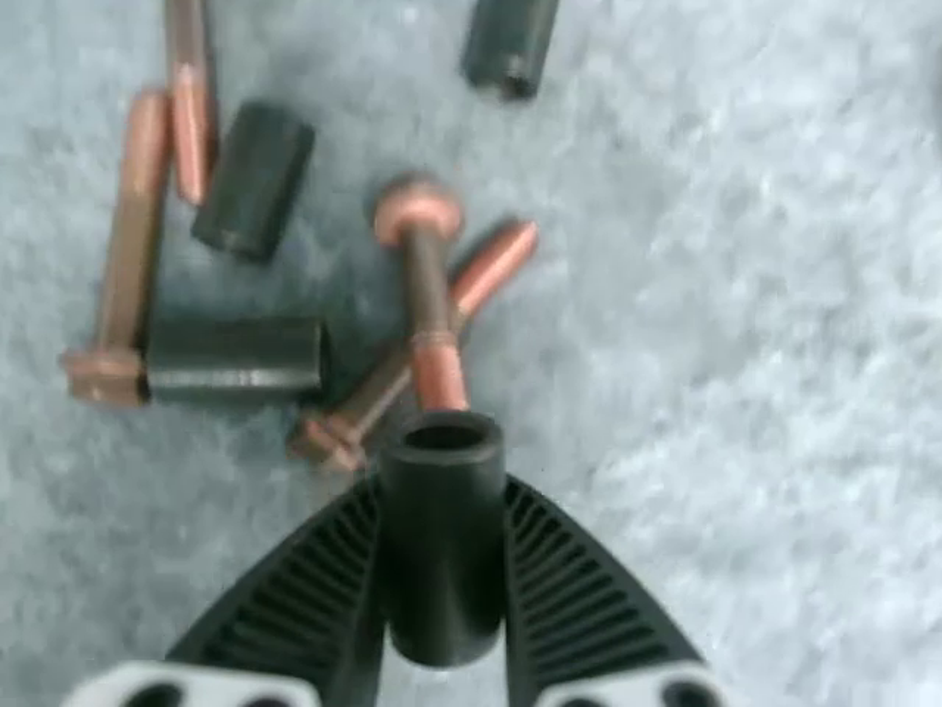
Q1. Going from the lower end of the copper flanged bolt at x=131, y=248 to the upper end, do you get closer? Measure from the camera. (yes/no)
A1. no

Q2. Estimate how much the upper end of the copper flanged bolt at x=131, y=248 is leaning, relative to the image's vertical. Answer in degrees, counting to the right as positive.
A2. 9

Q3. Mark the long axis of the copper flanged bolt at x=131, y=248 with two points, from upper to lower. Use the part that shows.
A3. x=158, y=89 and x=105, y=403

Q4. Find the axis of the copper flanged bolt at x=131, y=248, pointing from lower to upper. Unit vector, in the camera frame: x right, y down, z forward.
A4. [0.06, -0.98, 0.19]

